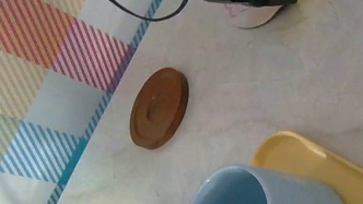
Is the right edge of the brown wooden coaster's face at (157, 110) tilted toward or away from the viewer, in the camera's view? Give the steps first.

Normal (right, down, forward): (-0.79, -0.33, -0.52)
Result: Toward

